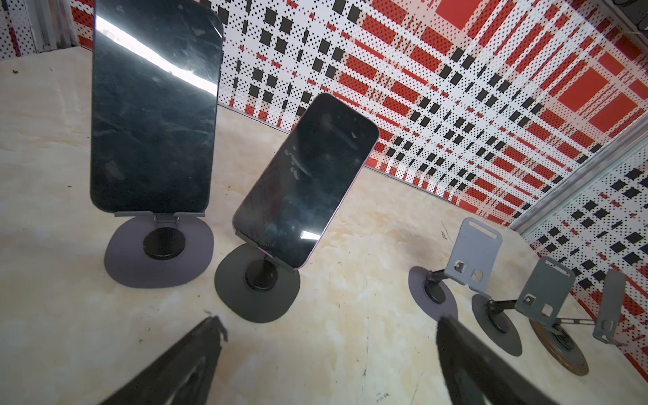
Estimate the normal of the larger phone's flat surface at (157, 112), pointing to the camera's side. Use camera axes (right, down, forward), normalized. [0.51, 0.22, -0.84]
